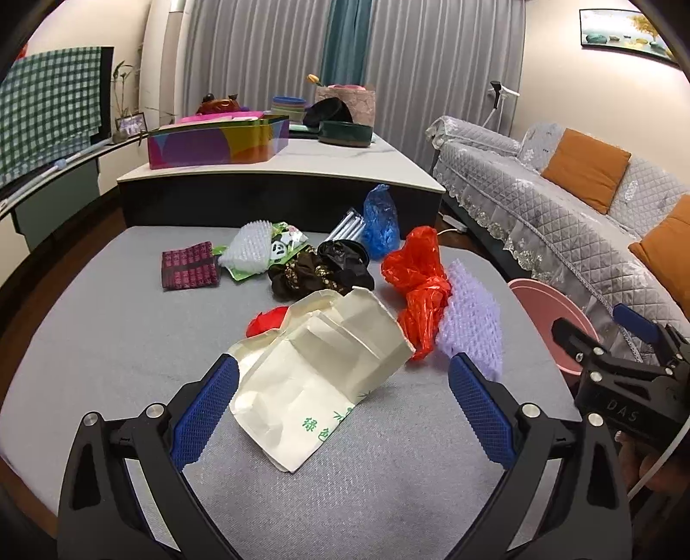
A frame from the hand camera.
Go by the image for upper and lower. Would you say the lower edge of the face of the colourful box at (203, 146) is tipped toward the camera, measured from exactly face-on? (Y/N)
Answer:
N
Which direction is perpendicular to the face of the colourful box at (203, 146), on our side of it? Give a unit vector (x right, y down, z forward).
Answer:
x=0.03, y=0.59, z=-0.80
